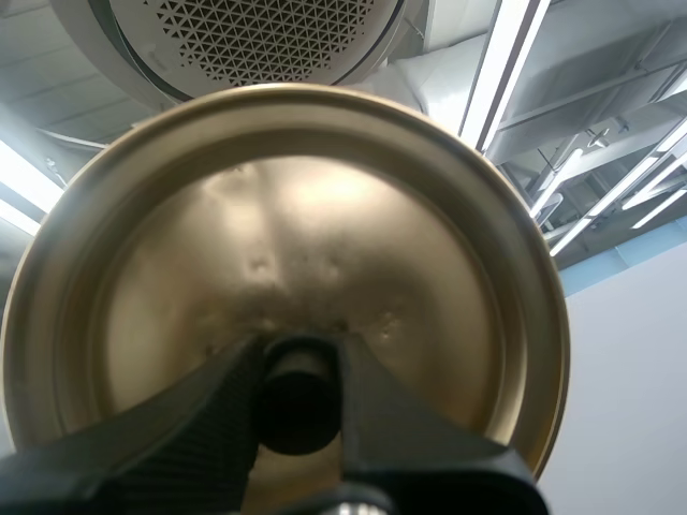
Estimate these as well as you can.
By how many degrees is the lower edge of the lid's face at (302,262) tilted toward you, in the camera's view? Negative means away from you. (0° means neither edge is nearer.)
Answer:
-8
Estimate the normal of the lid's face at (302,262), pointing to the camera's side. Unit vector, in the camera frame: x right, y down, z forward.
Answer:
x=-0.02, y=0.12, z=-0.99
